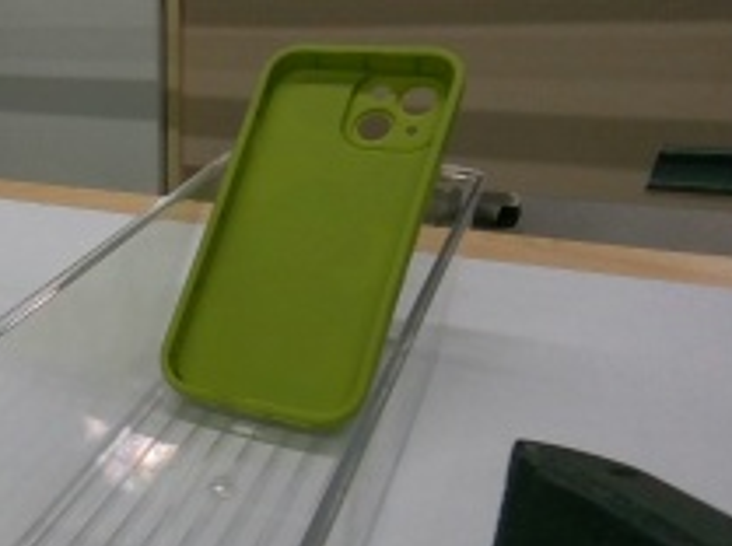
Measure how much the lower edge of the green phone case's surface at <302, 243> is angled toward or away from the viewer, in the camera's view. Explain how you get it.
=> Normal (right, down, forward): x=-0.02, y=-0.47, z=-0.88
Result: 30 deg toward the viewer
